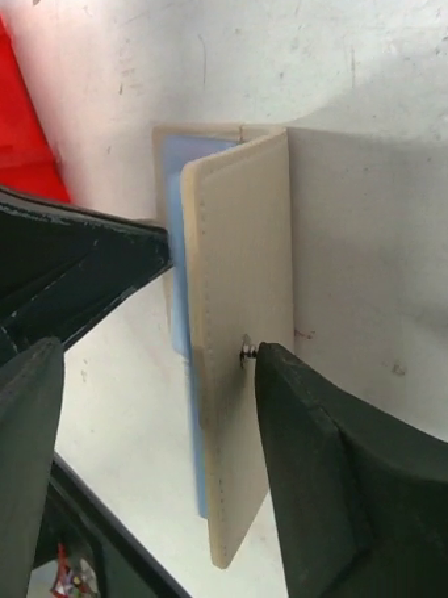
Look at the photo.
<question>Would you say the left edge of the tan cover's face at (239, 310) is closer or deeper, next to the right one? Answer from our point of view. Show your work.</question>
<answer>Normal (right, down, forward): x=0.91, y=0.07, z=-0.40
Result: closer</answer>
